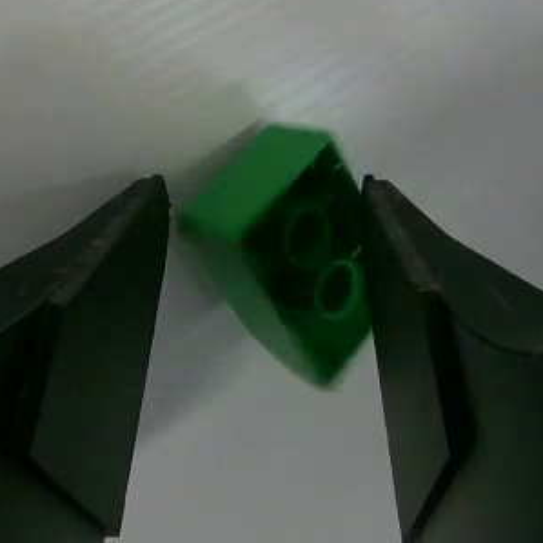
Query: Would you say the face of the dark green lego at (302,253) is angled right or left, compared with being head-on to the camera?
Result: right
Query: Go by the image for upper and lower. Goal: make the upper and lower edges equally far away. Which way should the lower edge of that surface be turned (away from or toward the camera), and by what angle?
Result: turn it toward the camera by 19 degrees
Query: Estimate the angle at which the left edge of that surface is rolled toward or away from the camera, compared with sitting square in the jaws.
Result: toward by 36 degrees
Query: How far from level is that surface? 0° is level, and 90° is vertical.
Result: 11 degrees
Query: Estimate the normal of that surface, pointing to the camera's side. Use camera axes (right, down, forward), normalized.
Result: [0.57, 0.29, -0.77]
